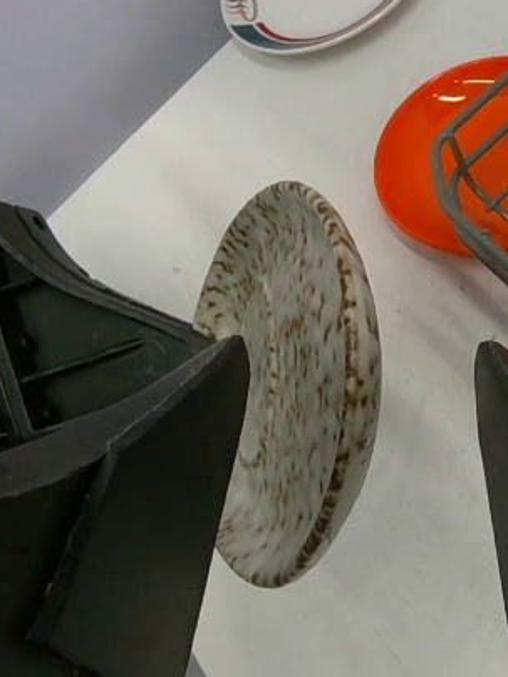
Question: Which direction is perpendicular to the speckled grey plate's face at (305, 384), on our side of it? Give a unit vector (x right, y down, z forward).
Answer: (-0.98, -0.05, -0.20)

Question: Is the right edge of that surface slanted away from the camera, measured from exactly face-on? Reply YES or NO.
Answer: NO

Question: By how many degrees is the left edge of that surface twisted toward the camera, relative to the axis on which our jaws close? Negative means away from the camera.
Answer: -67

